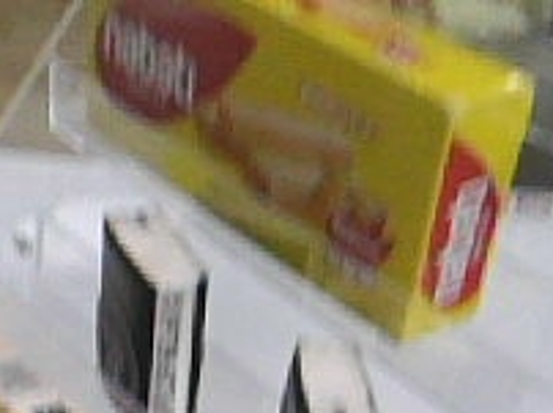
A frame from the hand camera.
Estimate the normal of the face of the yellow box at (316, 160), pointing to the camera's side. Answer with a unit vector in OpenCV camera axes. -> [-0.76, 0.21, -0.61]
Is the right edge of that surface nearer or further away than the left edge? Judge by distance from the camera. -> nearer
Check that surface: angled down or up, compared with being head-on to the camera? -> down
